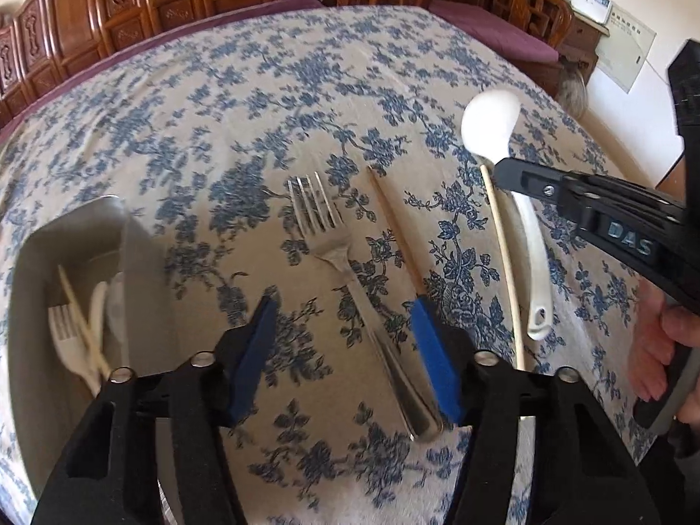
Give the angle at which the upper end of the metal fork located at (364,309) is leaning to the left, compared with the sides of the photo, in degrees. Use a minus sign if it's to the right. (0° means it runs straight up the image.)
27
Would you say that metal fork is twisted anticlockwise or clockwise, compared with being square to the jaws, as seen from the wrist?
anticlockwise
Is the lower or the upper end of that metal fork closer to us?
the lower end
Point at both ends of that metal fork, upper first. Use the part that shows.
(299,175) and (431,440)
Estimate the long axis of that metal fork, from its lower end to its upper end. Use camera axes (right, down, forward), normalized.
(-0.42, -0.83, 0.38)
